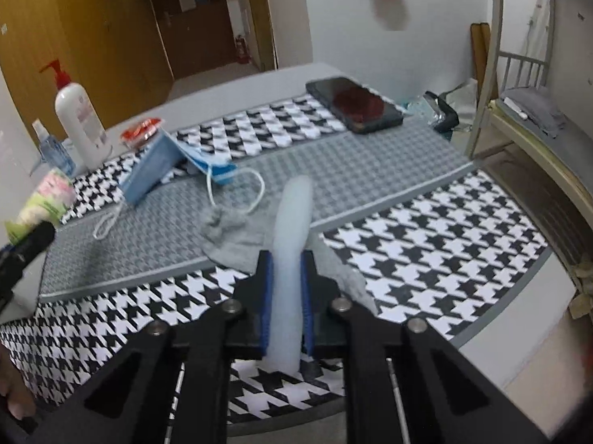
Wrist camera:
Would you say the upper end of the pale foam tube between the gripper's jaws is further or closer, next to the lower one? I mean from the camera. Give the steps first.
Ends: upper 292,174; lower 283,376
Axis, lower to upper (right, down, forward): (0.02, -0.91, 0.41)
Result: Further
